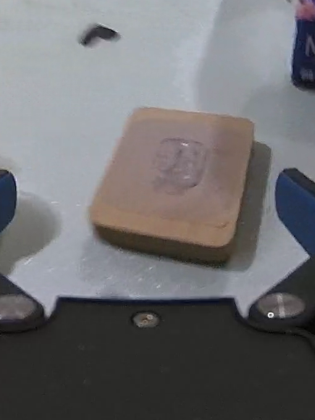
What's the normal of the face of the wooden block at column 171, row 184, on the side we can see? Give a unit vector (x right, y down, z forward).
[-0.10, -0.55, -0.83]
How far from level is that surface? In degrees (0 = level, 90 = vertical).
1°
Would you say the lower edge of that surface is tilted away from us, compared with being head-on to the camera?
no
